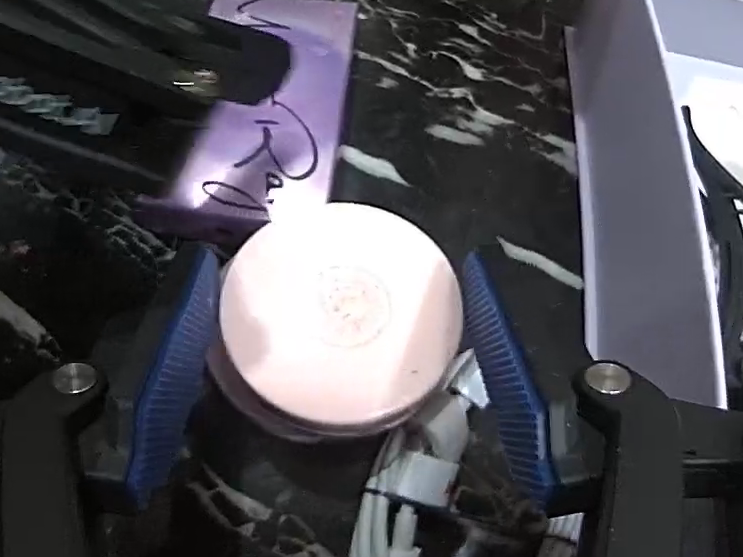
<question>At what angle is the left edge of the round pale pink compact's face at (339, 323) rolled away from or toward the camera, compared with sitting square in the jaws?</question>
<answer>1 degree toward the camera.</answer>
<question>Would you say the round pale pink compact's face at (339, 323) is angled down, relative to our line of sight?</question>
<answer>No.</answer>
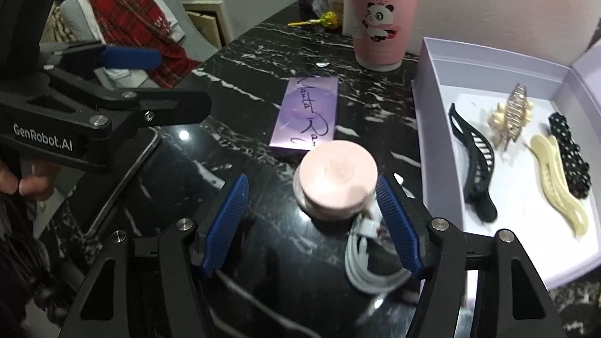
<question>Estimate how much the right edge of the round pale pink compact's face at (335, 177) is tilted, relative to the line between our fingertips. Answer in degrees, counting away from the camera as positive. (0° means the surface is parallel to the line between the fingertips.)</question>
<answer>-6</answer>
